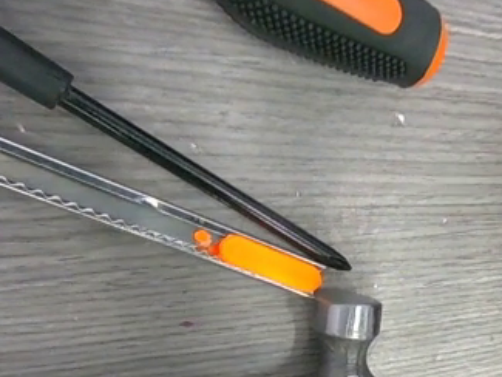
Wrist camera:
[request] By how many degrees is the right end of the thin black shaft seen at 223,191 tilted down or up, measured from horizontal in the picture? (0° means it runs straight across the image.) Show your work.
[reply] Ends: right 350,269; left 64,94
Result: Down by 31 degrees
